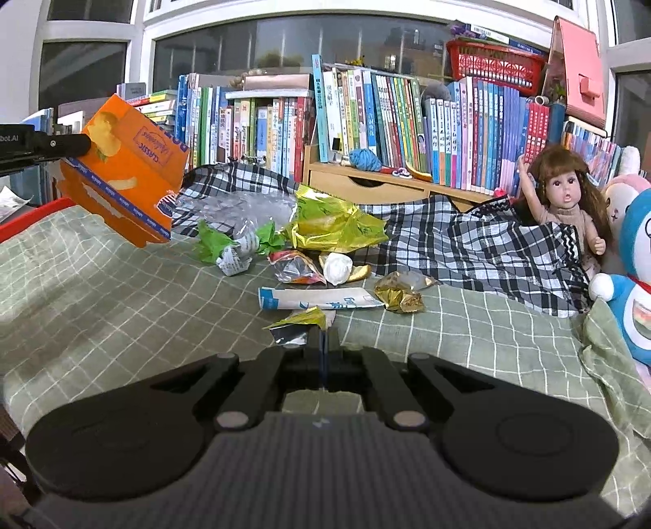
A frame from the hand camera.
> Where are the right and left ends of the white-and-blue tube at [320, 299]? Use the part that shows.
[383, 298] and [257, 299]
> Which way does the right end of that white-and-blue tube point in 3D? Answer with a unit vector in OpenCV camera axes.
x=0.99, y=0.01, z=0.17
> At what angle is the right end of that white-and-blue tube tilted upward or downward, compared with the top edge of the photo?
0 degrees
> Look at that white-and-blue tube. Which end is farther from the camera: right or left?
the right end
